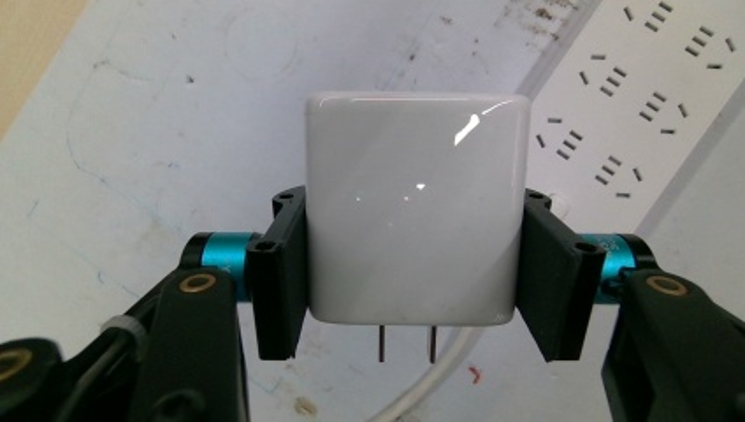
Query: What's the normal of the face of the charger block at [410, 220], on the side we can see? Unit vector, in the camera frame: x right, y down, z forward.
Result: (-0.03, 0.15, -0.99)
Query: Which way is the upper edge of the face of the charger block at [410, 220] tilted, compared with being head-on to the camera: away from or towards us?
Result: Towards
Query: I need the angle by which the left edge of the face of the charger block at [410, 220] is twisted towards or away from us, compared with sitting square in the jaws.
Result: Away by 2°
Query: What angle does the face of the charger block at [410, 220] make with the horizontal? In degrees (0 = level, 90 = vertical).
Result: 9°
